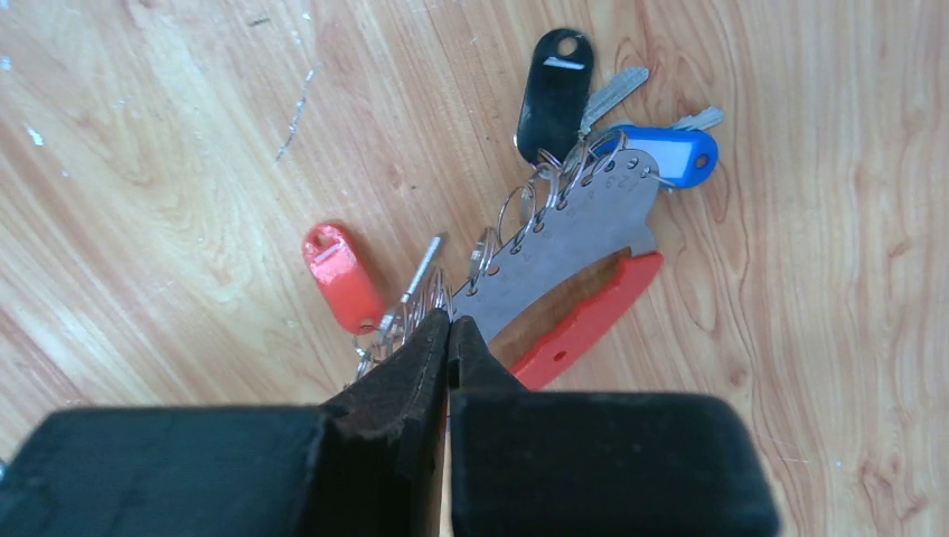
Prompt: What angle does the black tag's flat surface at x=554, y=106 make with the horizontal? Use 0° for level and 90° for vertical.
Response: 4°.

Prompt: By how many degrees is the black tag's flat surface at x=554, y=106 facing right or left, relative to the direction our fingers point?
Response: 4° left.

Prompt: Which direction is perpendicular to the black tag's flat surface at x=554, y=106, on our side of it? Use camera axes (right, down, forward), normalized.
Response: [-0.07, 0.36, -0.93]

